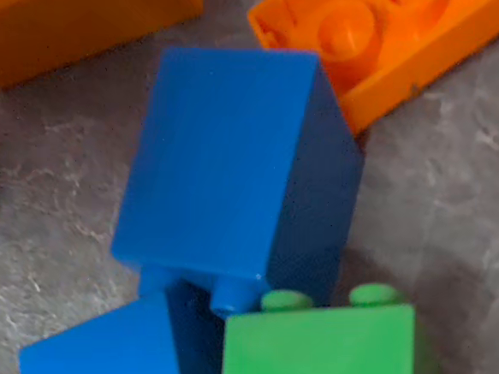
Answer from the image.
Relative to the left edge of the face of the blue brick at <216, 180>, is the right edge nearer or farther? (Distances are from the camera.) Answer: nearer
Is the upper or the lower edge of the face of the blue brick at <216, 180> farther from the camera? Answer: the upper edge
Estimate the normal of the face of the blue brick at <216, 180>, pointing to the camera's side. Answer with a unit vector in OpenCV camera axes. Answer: [-0.41, -0.49, -0.77]
